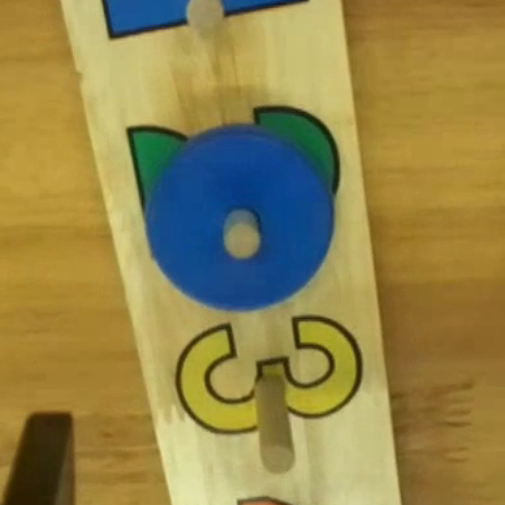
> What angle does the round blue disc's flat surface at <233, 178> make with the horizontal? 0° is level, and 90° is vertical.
0 deg
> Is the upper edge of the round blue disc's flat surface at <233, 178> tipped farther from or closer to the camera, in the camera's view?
Closer
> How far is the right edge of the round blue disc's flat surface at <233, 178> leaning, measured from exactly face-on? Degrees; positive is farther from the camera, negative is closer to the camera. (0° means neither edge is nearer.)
2
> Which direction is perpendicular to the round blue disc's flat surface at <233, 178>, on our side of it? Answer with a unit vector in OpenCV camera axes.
x=0.05, y=0.29, z=-0.96
